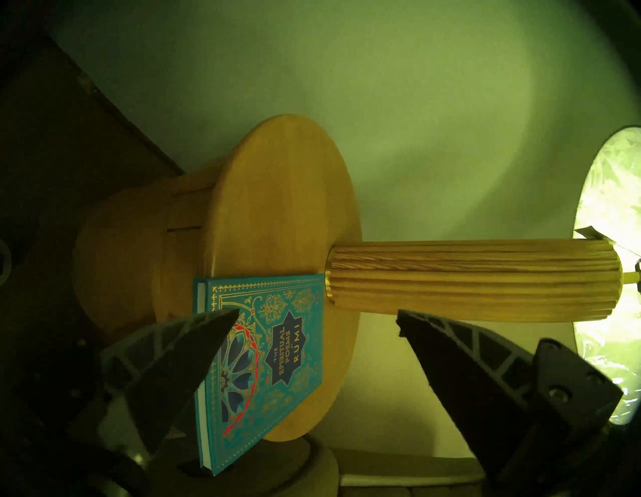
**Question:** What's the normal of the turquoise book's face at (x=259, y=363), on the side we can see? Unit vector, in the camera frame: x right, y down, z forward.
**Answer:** x=0.91, y=-0.01, z=-0.42

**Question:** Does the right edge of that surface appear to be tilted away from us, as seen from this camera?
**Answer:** Yes

